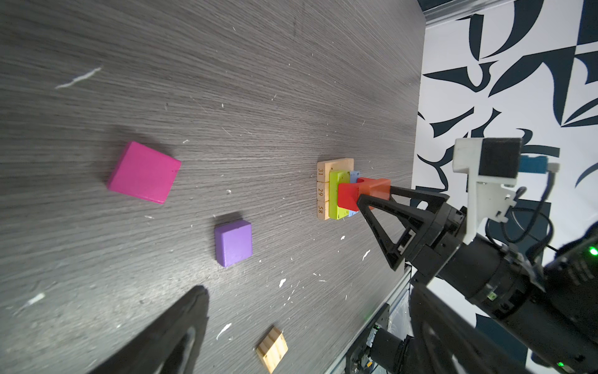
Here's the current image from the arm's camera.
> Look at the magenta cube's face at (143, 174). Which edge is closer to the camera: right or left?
the left edge
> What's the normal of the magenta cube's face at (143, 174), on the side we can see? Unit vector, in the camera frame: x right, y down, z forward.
[0.71, 0.12, -0.69]
